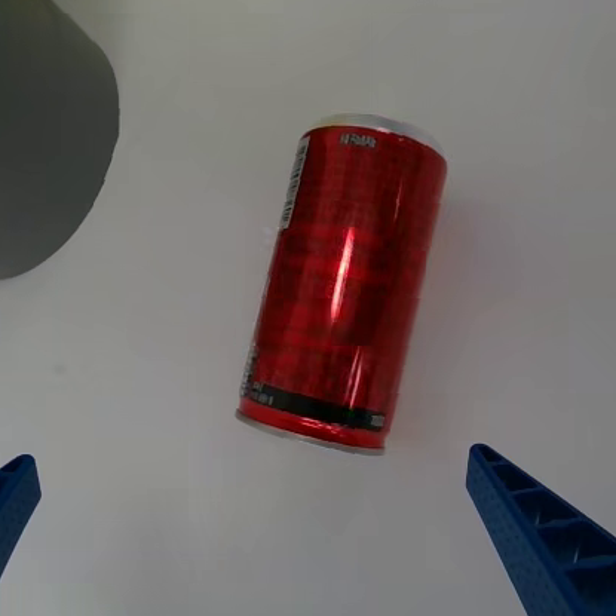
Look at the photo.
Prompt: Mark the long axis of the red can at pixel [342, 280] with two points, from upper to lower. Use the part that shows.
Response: [376, 116] and [310, 439]

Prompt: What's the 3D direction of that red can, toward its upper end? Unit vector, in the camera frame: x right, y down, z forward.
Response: (0.20, -0.98, 0.08)

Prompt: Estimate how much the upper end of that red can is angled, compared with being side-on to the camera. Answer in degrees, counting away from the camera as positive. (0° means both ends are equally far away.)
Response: 8

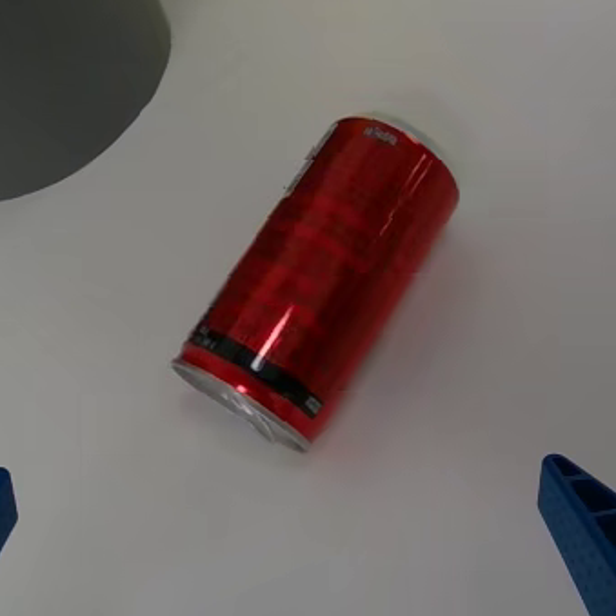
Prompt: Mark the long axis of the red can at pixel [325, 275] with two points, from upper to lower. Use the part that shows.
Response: [414, 129] and [237, 418]

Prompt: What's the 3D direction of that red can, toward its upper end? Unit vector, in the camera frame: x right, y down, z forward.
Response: (0.50, -0.82, 0.26)

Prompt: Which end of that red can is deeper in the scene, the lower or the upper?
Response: upper

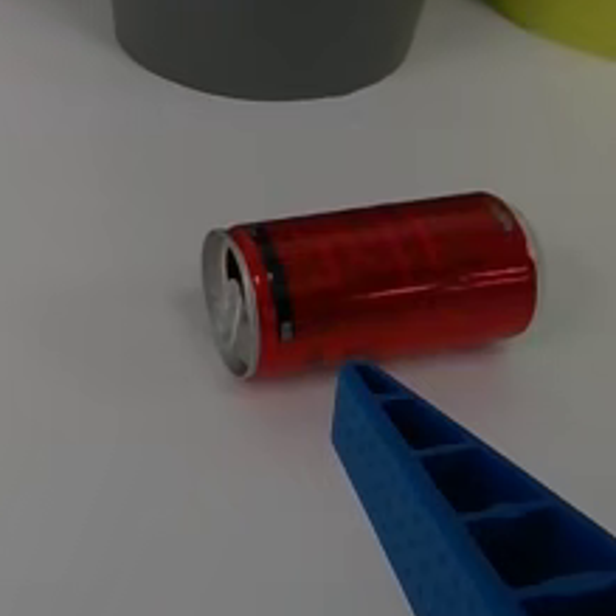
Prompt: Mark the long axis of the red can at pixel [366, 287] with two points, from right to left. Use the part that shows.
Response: [536, 256] and [209, 314]

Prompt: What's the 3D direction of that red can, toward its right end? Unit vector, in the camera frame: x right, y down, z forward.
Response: (0.91, -0.19, 0.36)

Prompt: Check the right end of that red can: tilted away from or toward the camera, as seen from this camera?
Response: away

